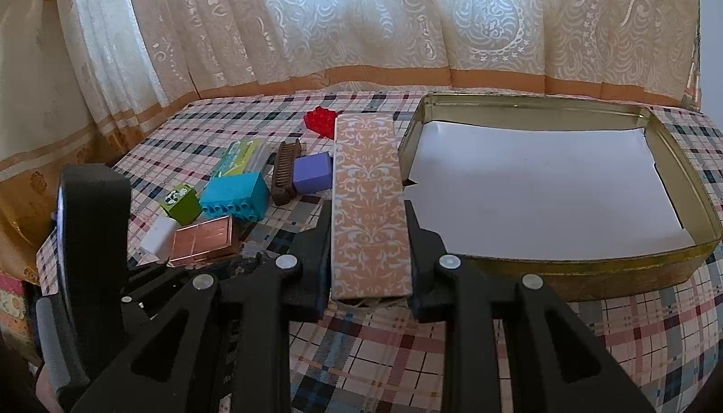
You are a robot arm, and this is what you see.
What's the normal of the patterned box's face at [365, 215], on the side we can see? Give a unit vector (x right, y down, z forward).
x=-0.04, y=-0.44, z=-0.89

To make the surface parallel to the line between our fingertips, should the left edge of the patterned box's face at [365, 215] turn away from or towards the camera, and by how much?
Turn it towards the camera by 2 degrees

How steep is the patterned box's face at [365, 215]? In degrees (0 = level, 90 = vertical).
18 degrees

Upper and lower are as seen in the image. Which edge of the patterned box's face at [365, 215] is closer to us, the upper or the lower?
The lower edge

